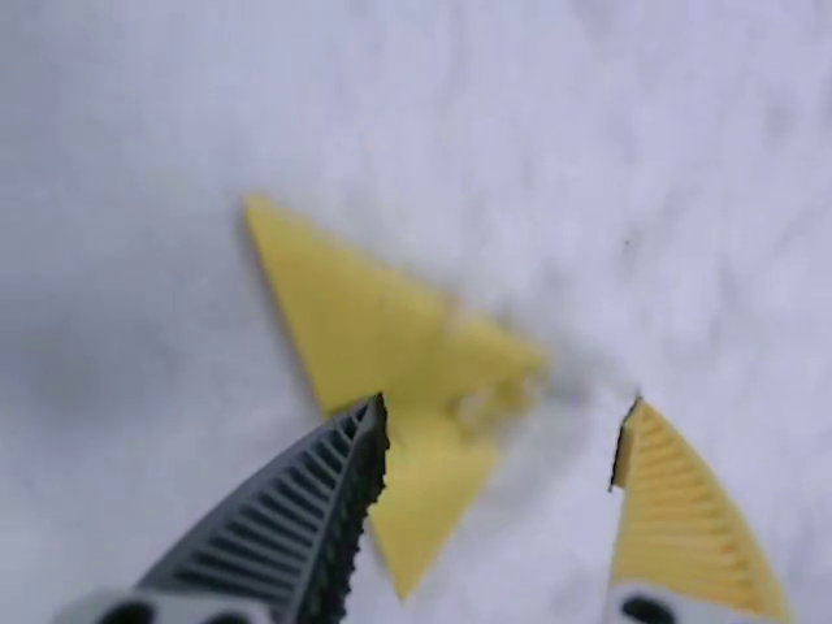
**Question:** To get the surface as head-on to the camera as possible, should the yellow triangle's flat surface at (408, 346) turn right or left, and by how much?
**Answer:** Turn it 1 deg left.

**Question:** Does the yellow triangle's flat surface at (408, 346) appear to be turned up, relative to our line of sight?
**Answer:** No.

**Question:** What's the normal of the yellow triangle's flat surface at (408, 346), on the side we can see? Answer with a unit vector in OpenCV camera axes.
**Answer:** [0.03, 0.29, -0.96]

